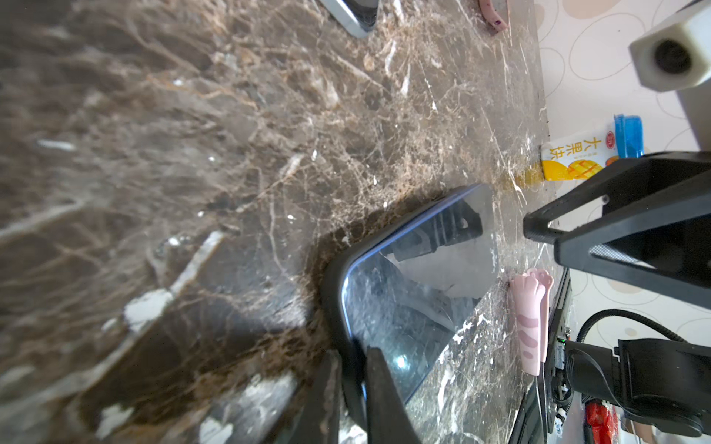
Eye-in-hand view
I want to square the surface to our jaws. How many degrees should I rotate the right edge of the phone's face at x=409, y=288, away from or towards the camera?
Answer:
turn it 43° towards the camera
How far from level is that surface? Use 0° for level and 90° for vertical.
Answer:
2°
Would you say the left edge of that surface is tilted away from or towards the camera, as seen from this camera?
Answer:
towards the camera
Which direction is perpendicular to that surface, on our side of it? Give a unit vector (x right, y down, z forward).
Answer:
x=0.70, y=-0.04, z=-0.71
